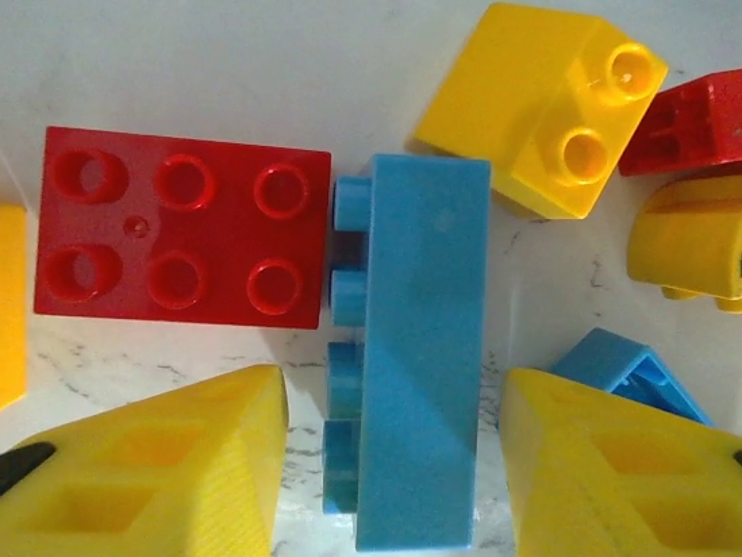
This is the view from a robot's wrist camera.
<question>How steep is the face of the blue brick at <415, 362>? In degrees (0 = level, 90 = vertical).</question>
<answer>1°.</answer>
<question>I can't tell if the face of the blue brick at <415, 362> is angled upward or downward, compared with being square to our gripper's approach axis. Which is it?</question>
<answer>Upward.</answer>
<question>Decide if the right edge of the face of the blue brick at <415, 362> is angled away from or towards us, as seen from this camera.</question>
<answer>Away from us.</answer>
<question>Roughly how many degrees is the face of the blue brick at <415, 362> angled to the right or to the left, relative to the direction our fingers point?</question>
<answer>9° to the right.</answer>
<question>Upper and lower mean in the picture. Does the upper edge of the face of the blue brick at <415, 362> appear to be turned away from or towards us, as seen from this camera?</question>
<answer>Towards us.</answer>
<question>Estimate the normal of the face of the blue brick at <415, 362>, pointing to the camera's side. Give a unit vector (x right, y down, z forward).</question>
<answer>x=0.09, y=0.13, z=-0.99</answer>
